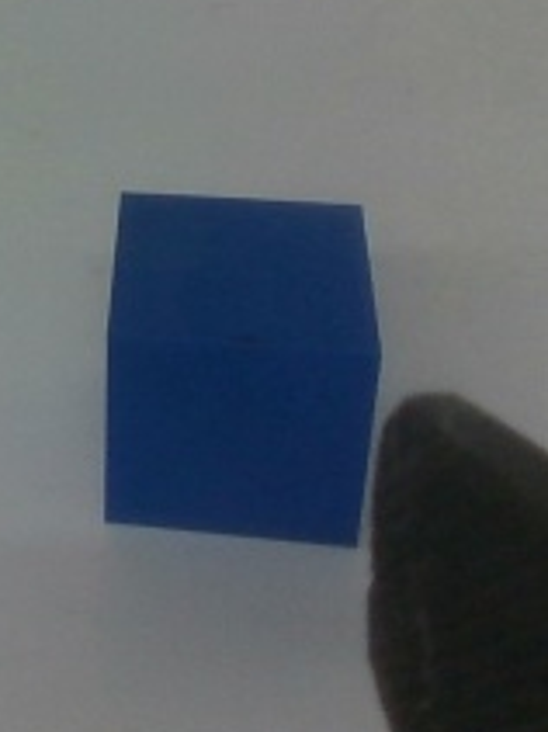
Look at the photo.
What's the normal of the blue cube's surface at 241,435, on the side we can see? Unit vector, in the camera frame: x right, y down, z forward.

(0.02, 0.68, -0.74)

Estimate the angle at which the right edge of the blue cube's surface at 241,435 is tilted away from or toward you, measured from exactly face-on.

0 deg.

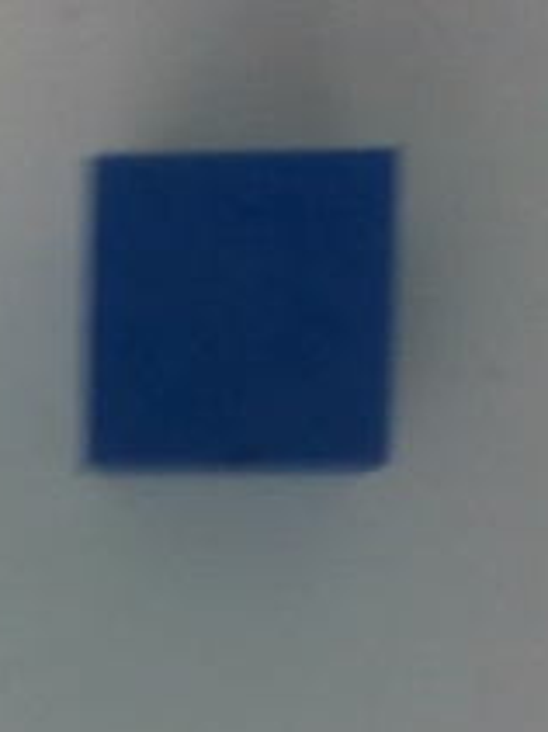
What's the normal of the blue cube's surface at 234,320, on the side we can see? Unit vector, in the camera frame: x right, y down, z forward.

(0.03, -0.12, -0.99)

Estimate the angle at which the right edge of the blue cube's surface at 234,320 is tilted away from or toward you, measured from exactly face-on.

0 deg.

